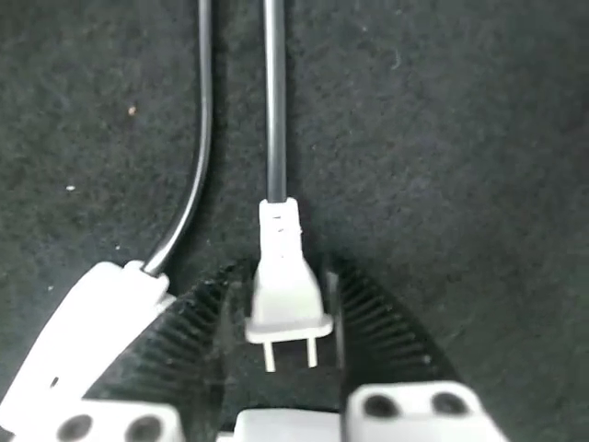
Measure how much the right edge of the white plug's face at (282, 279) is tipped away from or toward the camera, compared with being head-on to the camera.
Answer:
1 degree toward
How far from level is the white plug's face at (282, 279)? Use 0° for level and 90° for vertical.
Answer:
10 degrees
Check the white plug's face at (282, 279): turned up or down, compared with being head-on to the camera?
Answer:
Down
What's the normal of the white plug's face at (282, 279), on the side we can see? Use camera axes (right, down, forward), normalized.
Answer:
(0.01, 0.25, -0.97)
